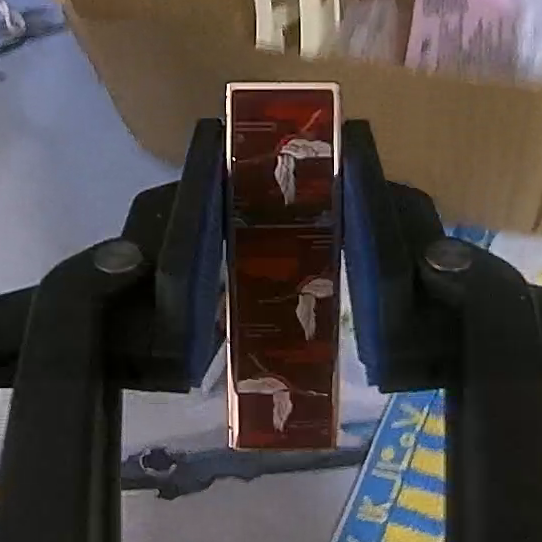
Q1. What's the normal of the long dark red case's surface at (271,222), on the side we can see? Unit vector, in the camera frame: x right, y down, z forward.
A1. [-0.05, 0.10, -0.99]

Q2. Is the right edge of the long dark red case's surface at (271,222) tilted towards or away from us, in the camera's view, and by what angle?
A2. 3 degrees towards

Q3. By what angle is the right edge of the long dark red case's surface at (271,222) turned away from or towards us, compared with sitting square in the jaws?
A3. 2 degrees towards

